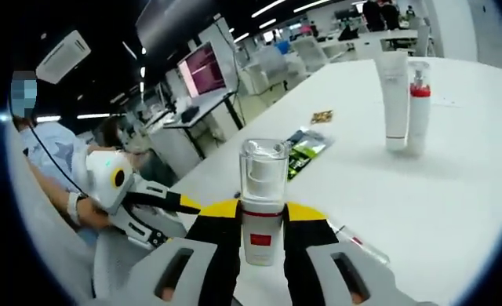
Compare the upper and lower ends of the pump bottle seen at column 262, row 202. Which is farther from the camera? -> lower
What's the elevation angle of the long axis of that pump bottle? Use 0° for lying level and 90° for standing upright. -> 63°
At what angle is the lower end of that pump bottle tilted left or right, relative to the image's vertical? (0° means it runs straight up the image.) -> 3° left
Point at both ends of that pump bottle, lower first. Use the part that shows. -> column 258, row 265 and column 265, row 138
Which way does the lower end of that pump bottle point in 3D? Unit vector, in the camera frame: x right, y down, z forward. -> [-0.02, 0.92, 0.39]
